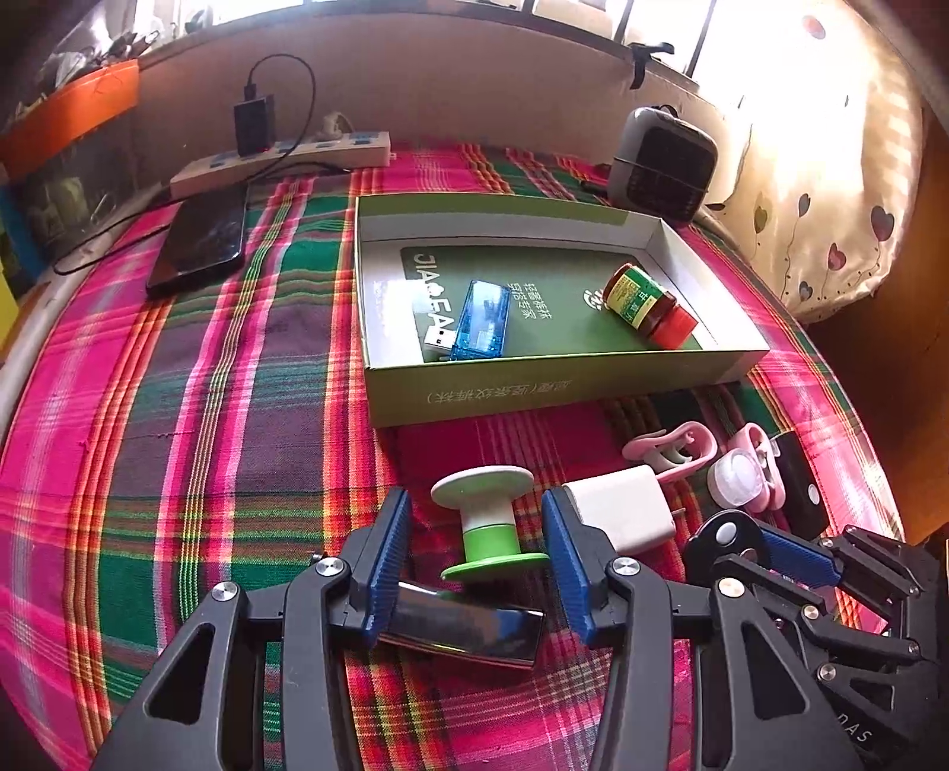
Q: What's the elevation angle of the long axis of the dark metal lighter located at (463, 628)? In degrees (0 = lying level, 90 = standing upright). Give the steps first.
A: Ends: right (539, 641); left (388, 610)
Axis, left to right (right, down, forward): x=0.97, y=0.24, z=-0.02
Up: x=0.16, y=-0.61, z=-0.78
Result: 1°
